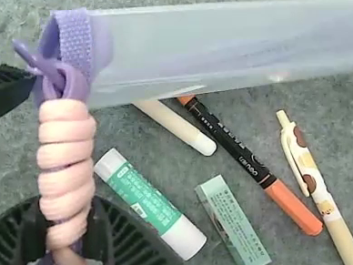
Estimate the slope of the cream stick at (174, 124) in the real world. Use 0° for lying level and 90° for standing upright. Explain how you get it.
Ends: left (136, 97); right (214, 152)
Axis, right to left (right, down, forward): x=-0.81, y=-0.59, z=0.05
Up: x=0.19, y=-0.29, z=-0.94
Result: 2 deg.
